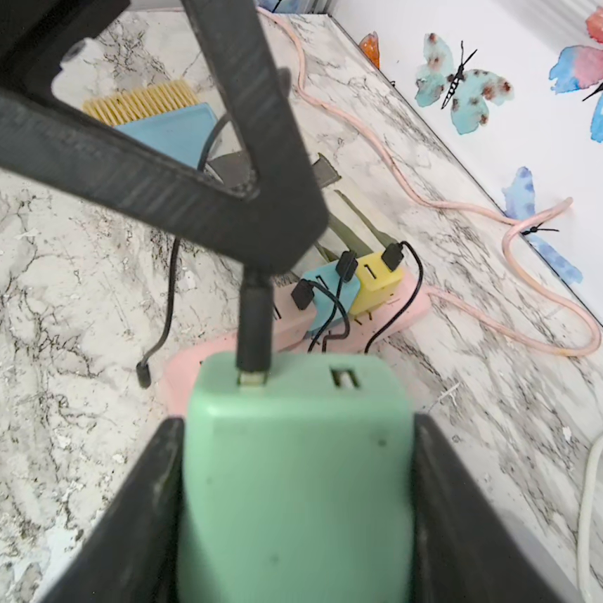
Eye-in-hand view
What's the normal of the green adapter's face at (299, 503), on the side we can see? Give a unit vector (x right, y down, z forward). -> [0.11, 0.17, -0.98]
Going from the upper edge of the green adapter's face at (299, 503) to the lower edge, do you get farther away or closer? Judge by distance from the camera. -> Farther away.
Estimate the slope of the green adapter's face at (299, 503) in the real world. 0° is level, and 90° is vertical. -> 42 deg.
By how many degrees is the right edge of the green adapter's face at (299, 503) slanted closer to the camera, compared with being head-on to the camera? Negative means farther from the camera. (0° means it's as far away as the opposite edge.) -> -7
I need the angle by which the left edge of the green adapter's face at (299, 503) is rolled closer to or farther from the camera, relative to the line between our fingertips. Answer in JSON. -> {"direction": "closer", "degrees": 5}
